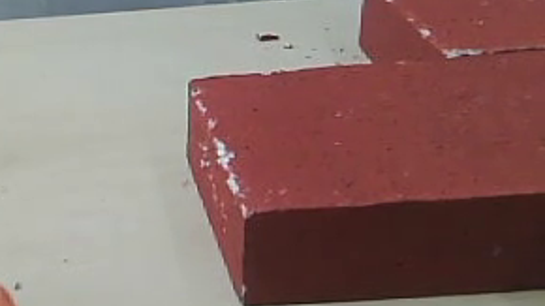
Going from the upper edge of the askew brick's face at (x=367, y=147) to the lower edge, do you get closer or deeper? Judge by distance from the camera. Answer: Closer
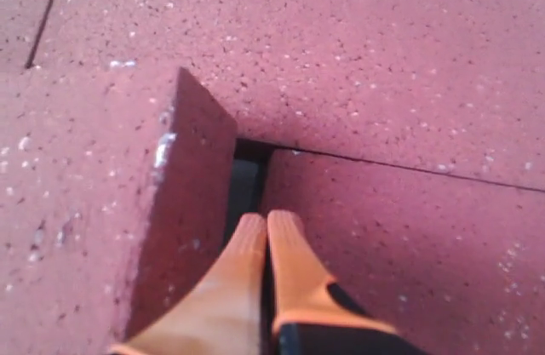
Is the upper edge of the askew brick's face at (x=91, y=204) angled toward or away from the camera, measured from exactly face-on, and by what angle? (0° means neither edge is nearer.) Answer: Away from the camera by 7 degrees
